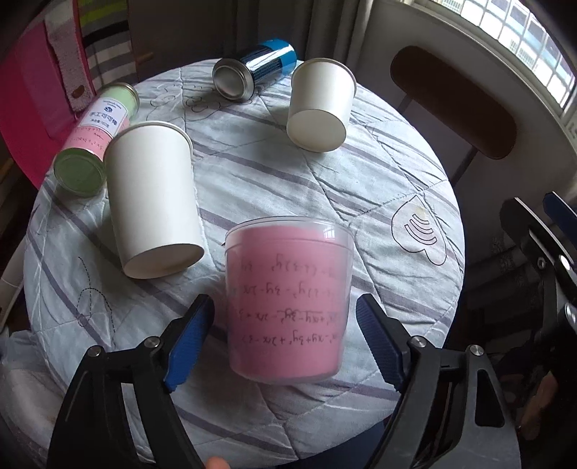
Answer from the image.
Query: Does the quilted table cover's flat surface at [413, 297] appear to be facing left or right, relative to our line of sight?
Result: Right
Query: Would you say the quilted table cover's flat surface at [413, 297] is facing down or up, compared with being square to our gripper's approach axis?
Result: Up
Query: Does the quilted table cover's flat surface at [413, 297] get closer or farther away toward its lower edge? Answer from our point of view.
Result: Closer
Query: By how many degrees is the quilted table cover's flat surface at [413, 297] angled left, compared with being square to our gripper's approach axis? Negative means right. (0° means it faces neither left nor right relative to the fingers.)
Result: -5
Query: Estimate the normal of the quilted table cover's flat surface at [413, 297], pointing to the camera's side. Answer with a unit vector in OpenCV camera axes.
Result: [0.10, -0.45, -0.89]
